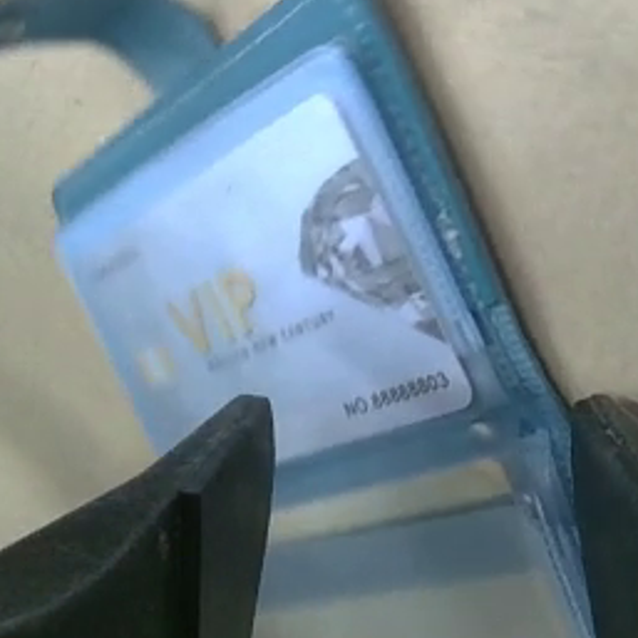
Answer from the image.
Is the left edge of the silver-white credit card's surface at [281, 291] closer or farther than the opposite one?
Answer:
Farther
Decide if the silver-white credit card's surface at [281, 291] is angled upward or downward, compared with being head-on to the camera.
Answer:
Down
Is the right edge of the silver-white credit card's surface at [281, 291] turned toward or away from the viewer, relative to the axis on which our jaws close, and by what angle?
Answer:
33 degrees toward
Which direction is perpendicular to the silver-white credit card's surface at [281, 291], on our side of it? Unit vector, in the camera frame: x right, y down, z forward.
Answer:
(-0.63, 0.32, -0.71)
